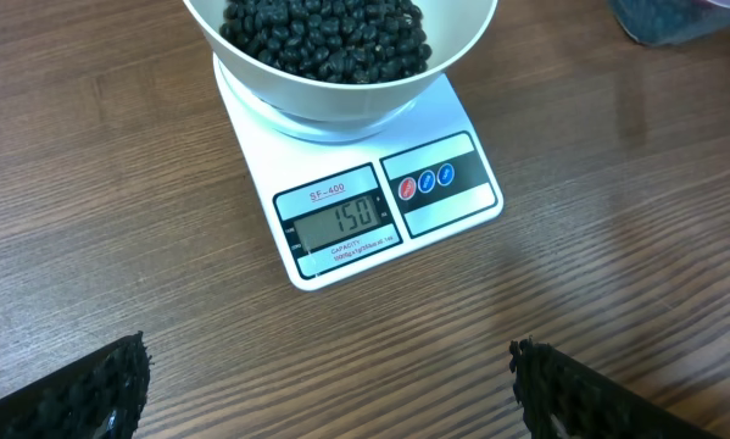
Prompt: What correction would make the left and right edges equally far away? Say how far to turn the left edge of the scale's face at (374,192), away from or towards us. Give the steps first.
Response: Normal (right, down, forward): (0.21, -0.18, -0.96)
Result: Turn it 14° away from us

